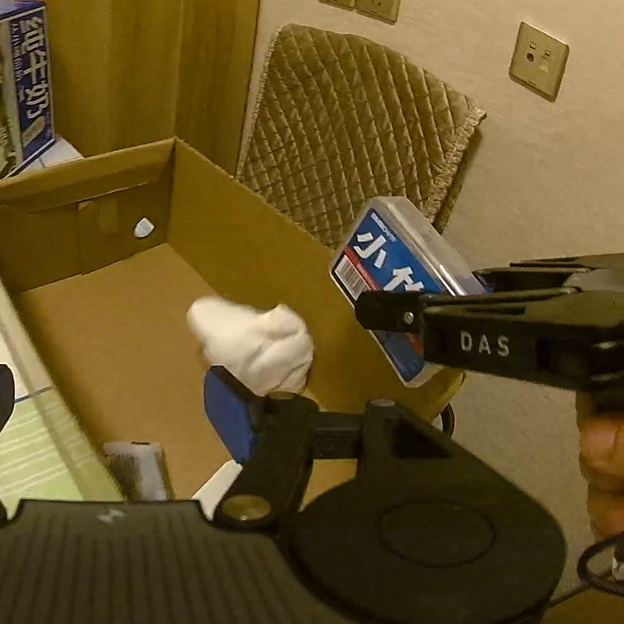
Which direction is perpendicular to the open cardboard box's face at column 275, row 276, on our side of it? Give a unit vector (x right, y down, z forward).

(-0.67, 0.36, -0.65)

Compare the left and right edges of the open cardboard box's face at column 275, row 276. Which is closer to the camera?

right

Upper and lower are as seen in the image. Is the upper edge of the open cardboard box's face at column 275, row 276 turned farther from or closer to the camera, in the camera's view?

closer

